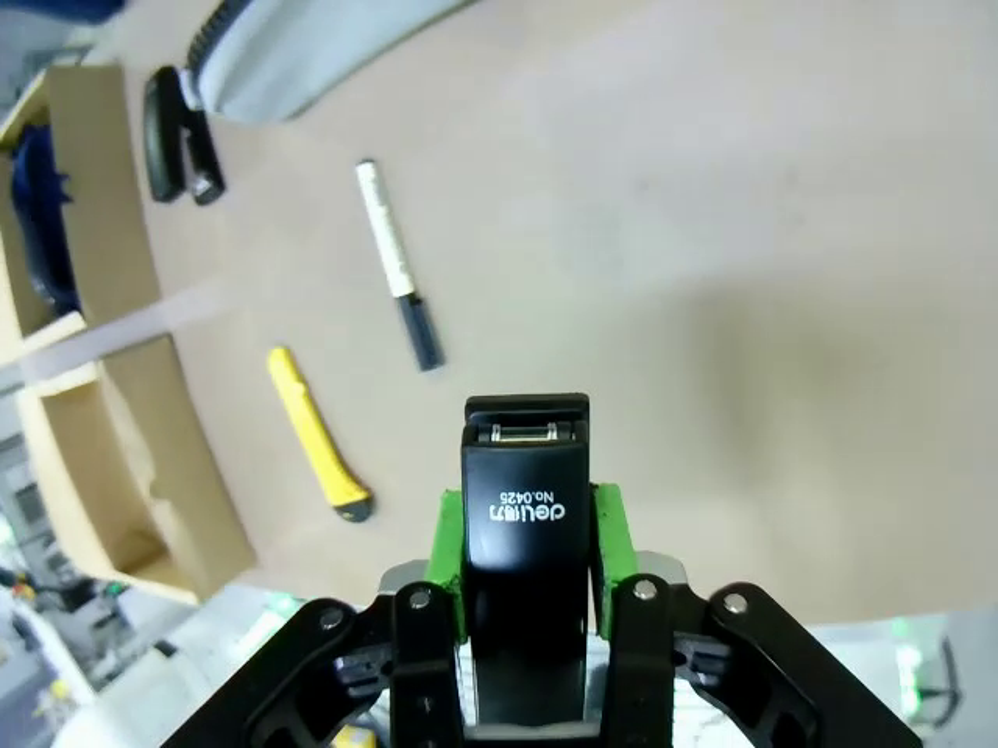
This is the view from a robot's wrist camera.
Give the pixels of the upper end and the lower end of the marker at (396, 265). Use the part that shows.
(361, 161) and (432, 369)

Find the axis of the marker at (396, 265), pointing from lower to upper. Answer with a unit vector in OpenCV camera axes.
[-0.32, -0.94, -0.14]

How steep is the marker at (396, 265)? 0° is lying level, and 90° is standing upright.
3°

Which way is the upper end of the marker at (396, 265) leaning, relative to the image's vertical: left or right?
left

